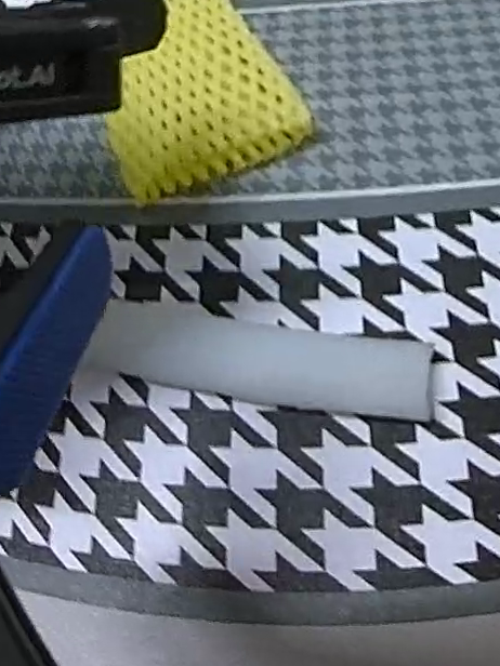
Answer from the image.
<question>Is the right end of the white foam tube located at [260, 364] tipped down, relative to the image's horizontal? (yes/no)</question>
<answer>Yes.</answer>
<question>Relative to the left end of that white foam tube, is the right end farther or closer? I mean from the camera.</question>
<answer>Closer.</answer>
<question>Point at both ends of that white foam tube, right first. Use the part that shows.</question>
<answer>[435, 385] and [87, 327]</answer>
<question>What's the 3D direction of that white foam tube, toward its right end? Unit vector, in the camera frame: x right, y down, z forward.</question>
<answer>x=0.95, y=0.15, z=-0.27</answer>
